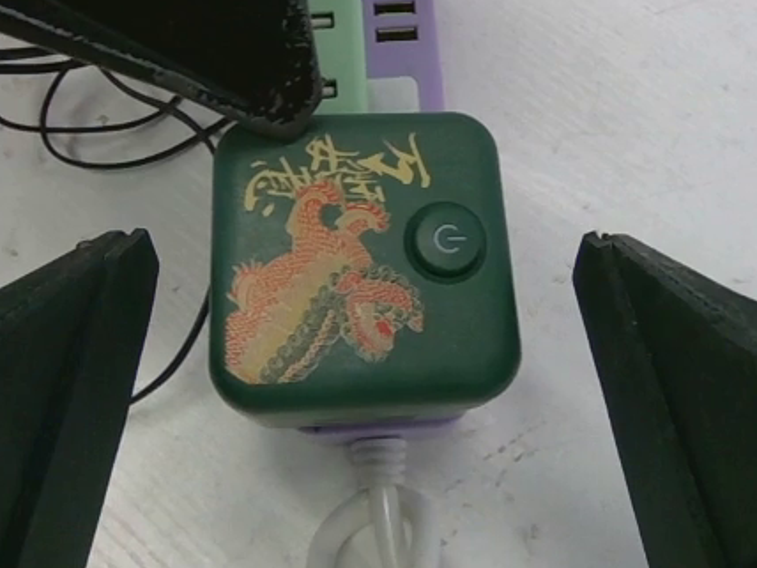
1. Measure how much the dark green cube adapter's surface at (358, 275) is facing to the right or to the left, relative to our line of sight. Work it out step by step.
Normal (right, down, forward): x=0.07, y=-0.22, z=-0.97
Result: Right by 3 deg
